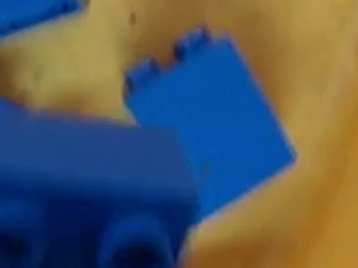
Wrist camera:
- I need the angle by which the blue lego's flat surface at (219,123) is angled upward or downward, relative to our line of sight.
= 3° down.
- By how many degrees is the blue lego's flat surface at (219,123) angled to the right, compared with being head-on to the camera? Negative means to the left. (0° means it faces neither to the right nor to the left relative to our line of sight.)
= 5
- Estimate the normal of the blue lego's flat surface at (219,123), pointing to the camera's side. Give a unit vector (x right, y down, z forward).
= (0.04, 0.07, -1.00)
